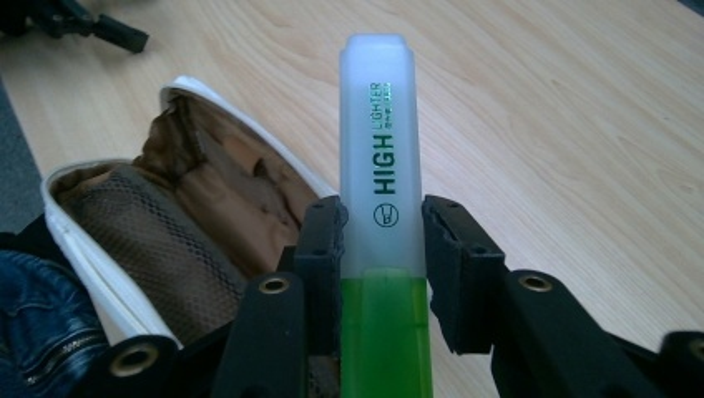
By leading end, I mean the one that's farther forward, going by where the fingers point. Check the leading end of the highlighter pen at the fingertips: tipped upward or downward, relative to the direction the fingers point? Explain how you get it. Ends: upper column 377, row 34; lower column 386, row 397
Axis, lower to upper (right, down, forward): [0.00, -0.96, 0.28]
Fingers: [-0.01, -0.31, 0.95]
Result: Upward
